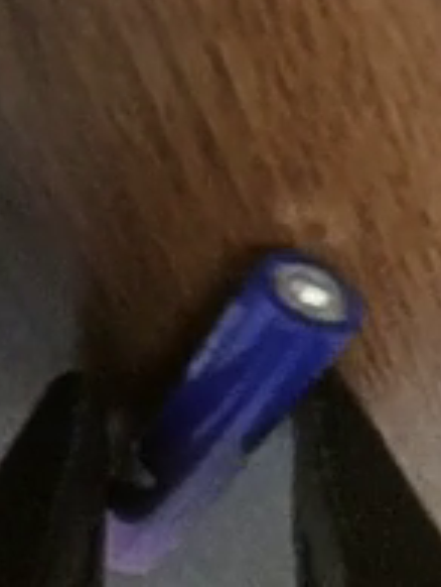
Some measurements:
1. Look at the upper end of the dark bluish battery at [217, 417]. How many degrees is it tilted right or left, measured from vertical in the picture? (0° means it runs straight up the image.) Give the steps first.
Ends: upper [325, 266]; lower [103, 563]
Result: right by 37 degrees
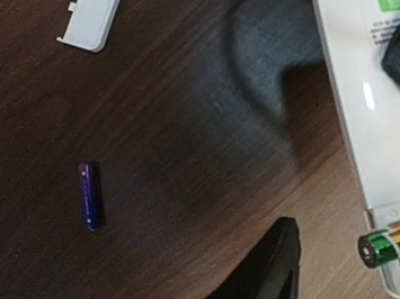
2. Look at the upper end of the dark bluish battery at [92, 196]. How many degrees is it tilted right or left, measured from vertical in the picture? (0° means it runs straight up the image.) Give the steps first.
Ends: upper [89, 162]; lower [97, 229]
Result: left by 7 degrees
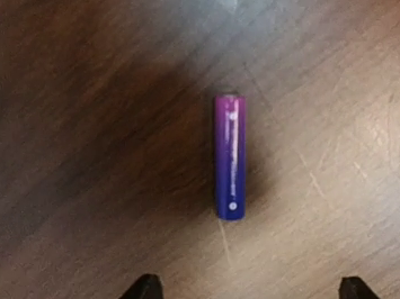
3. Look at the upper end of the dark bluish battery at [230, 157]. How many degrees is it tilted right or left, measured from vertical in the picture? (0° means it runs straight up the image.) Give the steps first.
Ends: upper [230, 94]; lower [230, 219]
Result: 0 degrees
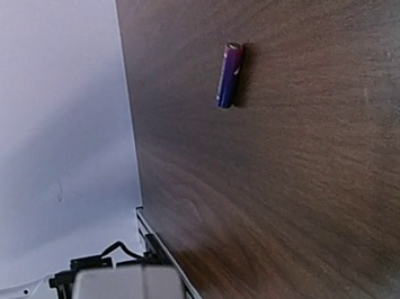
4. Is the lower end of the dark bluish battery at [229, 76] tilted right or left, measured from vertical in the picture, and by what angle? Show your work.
Ends: lower [223, 109]; upper [235, 42]
Result: left by 10 degrees
